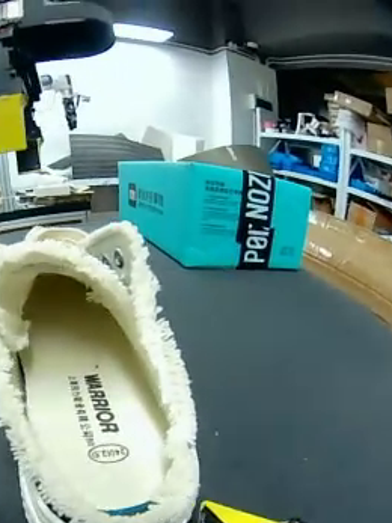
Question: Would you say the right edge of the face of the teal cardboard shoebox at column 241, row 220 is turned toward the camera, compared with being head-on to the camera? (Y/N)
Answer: N

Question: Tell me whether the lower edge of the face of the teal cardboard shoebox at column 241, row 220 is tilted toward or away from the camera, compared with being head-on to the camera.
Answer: away

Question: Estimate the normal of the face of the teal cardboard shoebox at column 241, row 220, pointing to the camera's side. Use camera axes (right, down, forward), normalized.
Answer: [0.45, 0.32, -0.83]

